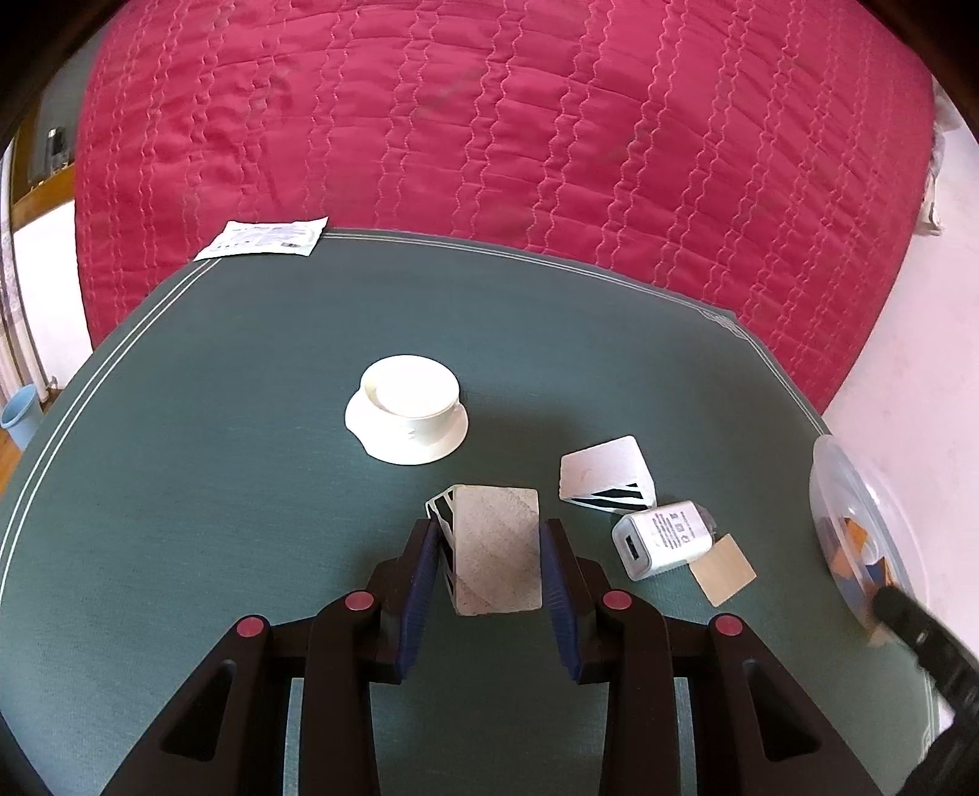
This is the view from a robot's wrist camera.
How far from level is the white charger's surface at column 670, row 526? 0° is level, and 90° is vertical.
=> 3 degrees
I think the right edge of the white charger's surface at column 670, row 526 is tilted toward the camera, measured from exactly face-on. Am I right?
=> no
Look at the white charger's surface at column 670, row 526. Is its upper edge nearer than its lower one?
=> no
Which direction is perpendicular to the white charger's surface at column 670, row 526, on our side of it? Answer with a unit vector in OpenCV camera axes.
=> (0.18, -0.73, -0.66)
